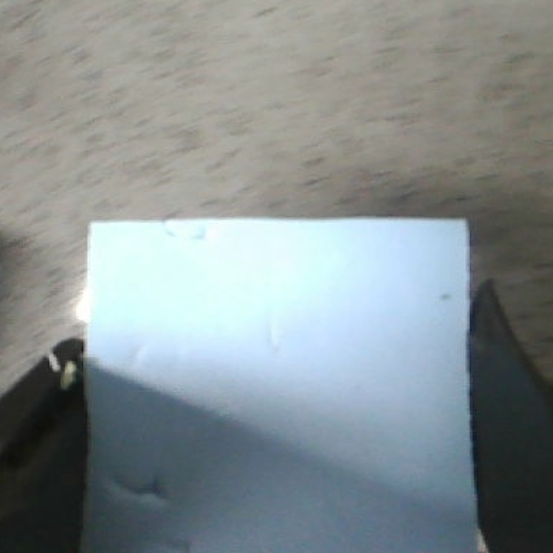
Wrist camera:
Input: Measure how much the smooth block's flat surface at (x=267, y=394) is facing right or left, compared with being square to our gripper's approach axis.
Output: left by 4°
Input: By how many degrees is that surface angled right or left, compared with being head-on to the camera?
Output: left by 4°
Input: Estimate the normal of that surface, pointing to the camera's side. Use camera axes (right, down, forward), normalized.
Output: [-0.06, -0.04, -1.00]
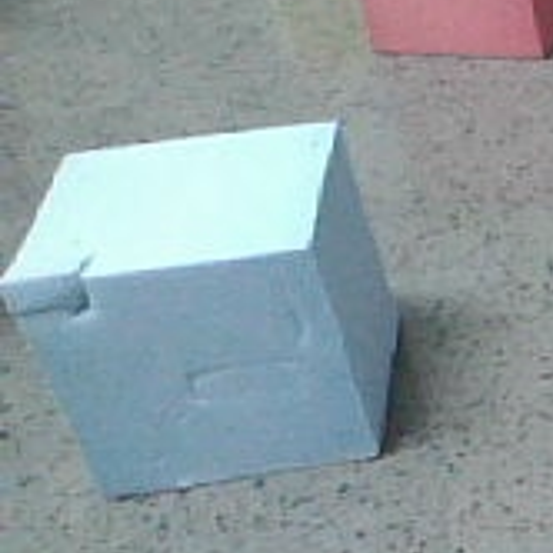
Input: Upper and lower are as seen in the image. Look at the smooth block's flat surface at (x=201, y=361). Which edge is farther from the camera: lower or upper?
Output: lower
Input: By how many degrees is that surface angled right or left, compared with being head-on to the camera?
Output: left by 10°
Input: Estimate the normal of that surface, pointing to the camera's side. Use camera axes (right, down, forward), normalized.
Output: [-0.11, 0.54, -0.83]
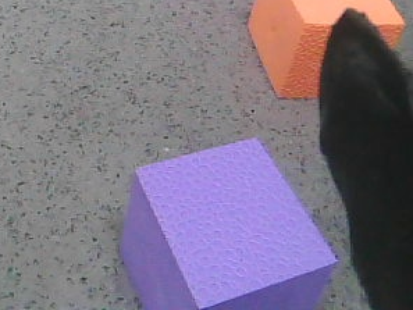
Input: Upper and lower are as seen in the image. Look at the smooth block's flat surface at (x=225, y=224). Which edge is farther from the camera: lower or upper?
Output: upper
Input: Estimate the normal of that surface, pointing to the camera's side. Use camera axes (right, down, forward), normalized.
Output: [0.19, -0.61, -0.77]
